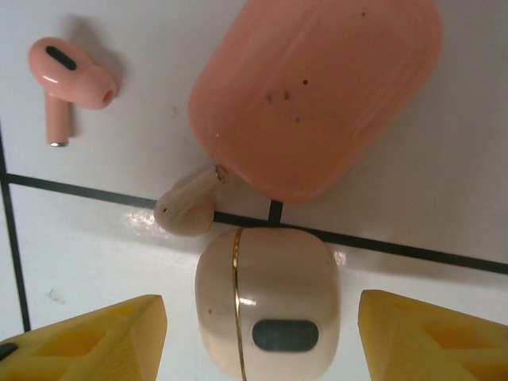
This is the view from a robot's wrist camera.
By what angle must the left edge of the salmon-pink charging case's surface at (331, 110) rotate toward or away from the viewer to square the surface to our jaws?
Turn it 6 degrees toward the viewer.
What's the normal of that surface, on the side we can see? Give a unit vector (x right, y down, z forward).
(-0.10, 0.37, -0.92)
